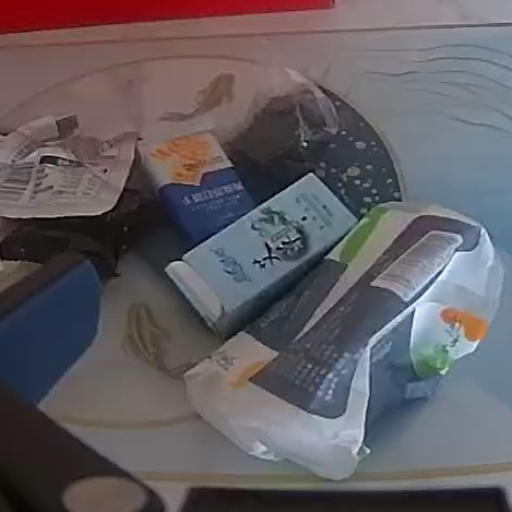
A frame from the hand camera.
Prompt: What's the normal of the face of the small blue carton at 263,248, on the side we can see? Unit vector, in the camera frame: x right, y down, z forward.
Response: x=0.11, y=-0.45, z=-0.89

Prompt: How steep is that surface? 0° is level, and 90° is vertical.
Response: 19°

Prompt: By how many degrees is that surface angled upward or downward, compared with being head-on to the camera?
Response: up by 27°

